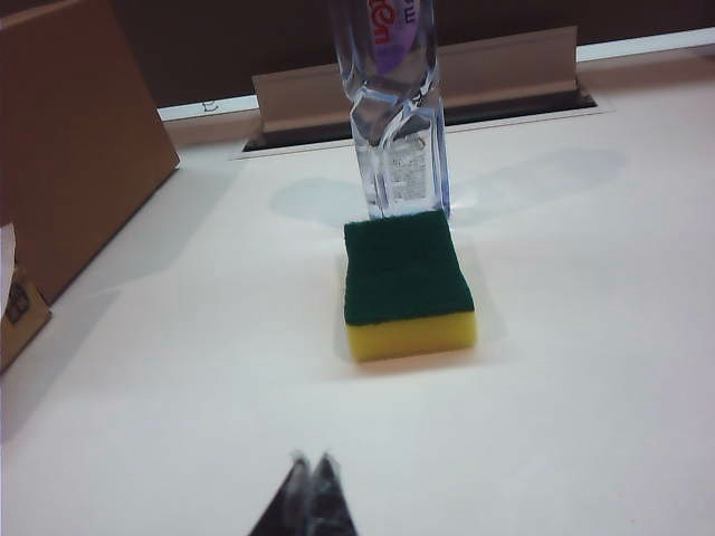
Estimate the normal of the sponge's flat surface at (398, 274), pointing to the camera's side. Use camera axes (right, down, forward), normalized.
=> (-0.17, -0.78, -0.60)
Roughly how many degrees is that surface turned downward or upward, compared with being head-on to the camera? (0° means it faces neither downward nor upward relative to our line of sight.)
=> Upward by 51 degrees
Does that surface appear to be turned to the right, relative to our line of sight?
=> No
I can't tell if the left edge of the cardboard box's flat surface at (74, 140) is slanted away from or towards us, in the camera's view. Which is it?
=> Towards us
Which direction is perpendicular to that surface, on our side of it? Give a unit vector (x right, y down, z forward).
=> (0.97, -0.05, -0.23)
